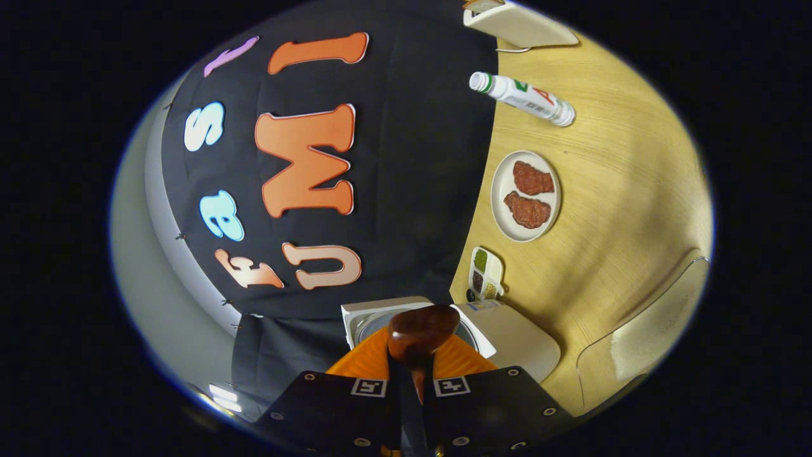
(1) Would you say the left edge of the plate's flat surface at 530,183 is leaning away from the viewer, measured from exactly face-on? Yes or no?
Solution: Yes.
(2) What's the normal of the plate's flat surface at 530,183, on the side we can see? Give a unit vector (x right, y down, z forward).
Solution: x=-0.99, y=0.04, z=-0.16
